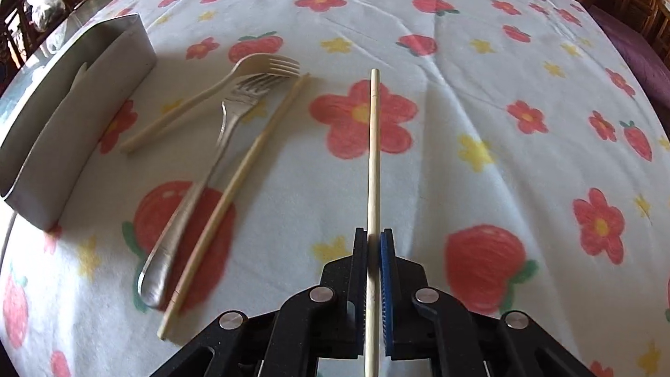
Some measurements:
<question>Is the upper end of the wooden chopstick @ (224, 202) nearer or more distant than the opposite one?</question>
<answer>More distant</answer>
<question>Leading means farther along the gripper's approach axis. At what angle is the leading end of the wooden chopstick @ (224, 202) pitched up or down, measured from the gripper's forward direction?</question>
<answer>Up by 41°</answer>
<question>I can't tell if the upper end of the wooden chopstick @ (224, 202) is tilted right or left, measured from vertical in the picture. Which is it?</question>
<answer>Right</answer>
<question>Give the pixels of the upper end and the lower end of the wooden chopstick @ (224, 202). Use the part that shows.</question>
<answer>(308, 73) and (162, 339)</answer>
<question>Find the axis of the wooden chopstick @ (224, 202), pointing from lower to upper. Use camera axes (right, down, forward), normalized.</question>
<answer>x=0.36, y=-0.82, z=0.44</answer>
